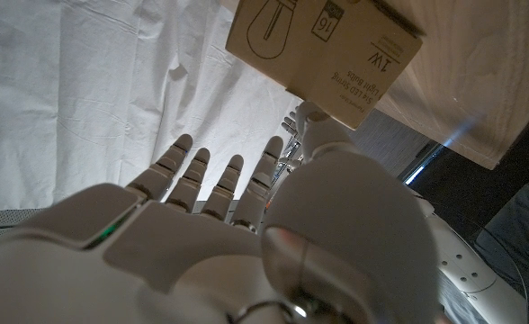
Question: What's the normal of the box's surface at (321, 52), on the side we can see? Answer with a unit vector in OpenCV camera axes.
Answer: [0.07, 0.46, -0.89]

